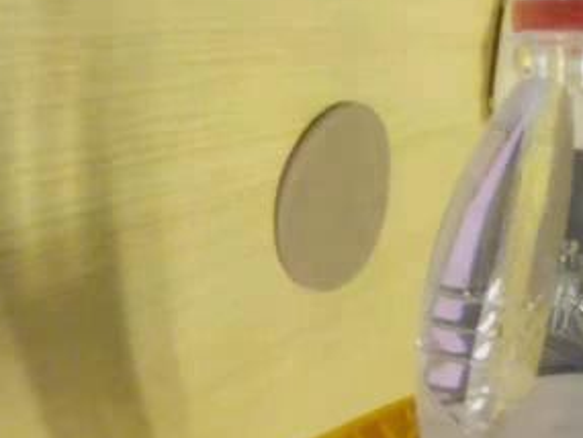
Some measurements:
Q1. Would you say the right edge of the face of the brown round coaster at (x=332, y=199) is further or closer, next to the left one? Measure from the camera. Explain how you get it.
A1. Normal (right, down, forward): x=0.76, y=0.27, z=-0.59
Result: further

